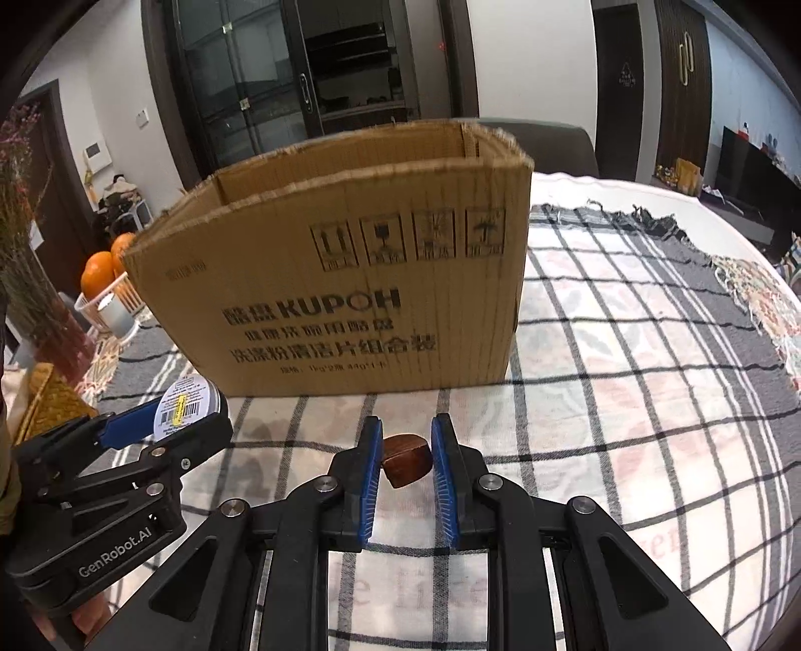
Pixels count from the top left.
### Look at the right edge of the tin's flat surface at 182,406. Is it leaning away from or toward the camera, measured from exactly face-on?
toward

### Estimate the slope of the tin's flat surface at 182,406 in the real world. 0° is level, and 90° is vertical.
6 degrees

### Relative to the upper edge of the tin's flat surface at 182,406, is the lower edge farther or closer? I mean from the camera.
closer

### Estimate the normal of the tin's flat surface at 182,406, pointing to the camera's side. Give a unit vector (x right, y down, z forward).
[-0.17, -0.63, -0.76]

